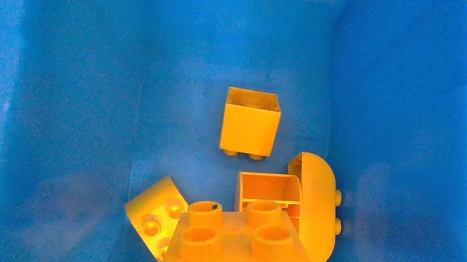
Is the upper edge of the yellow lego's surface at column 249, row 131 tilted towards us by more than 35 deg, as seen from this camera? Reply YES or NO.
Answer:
NO
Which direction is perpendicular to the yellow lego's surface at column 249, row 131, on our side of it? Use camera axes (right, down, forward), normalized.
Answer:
(-0.04, 0.39, -0.92)
